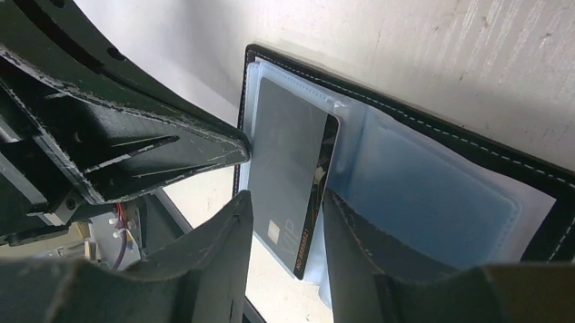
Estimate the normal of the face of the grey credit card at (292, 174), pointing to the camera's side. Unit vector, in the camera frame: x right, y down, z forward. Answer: [-0.77, 0.18, -0.62]
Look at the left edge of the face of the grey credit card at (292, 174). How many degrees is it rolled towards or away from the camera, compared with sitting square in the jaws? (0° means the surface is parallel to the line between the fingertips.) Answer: 49 degrees away
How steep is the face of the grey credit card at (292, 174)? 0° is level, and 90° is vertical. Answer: 2 degrees
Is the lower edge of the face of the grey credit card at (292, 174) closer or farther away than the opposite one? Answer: Farther away
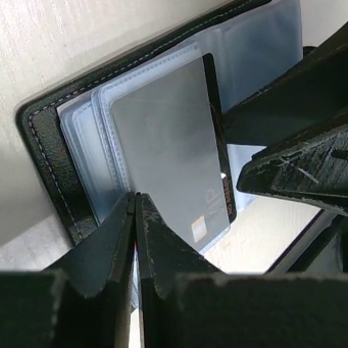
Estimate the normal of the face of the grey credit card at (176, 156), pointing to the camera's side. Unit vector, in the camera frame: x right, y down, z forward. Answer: [0.69, 0.23, -0.68]
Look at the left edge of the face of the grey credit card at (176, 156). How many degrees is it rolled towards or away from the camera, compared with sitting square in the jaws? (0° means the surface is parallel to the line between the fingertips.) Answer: 39 degrees towards
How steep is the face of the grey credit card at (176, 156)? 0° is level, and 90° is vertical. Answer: 3 degrees
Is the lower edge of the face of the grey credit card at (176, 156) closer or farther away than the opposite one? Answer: Farther away
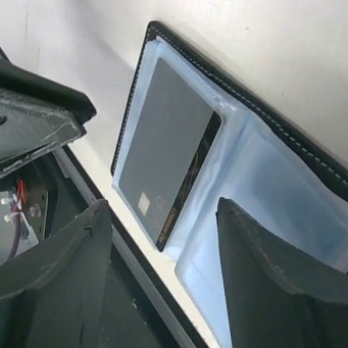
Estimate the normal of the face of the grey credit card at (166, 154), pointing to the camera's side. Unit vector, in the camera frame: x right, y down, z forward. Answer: [-0.82, 0.11, -0.57]
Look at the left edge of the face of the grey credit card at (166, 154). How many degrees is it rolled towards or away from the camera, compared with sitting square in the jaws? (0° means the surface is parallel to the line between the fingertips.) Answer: 55 degrees away
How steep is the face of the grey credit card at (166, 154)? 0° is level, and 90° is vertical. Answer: 1 degree
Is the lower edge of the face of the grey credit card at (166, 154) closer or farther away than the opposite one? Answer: Farther away
